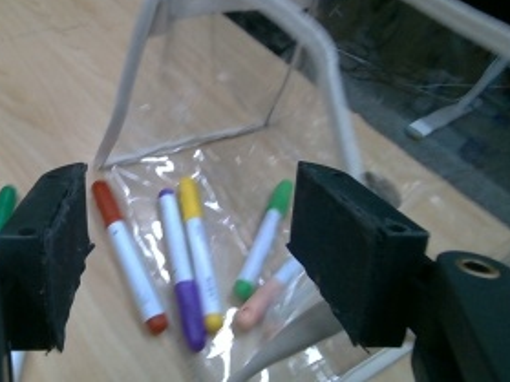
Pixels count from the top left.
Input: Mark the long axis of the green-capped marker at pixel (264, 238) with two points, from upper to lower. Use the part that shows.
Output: (288, 180) and (239, 298)
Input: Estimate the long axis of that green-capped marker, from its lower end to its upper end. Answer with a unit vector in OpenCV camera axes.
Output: (0.31, -0.64, 0.71)
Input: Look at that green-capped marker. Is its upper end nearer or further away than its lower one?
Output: further away
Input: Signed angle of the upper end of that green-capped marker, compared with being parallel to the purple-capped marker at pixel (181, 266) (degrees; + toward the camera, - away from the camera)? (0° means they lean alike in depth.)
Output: -13
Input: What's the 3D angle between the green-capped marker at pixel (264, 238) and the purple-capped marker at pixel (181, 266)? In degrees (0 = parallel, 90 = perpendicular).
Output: 37°
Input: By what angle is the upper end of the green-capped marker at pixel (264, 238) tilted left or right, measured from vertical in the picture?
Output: right by 22°
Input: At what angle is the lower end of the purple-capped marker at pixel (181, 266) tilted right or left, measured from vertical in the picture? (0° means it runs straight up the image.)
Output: right by 12°
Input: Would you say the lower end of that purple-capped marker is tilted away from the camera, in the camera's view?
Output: no
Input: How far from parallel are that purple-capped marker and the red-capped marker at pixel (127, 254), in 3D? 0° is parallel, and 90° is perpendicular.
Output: 16°
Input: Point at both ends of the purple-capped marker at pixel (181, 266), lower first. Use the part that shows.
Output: (199, 351) and (165, 189)
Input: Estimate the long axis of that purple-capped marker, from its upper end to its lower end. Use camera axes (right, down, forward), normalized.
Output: (0.30, 0.78, -0.55)
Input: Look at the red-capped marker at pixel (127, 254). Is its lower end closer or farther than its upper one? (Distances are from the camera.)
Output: closer
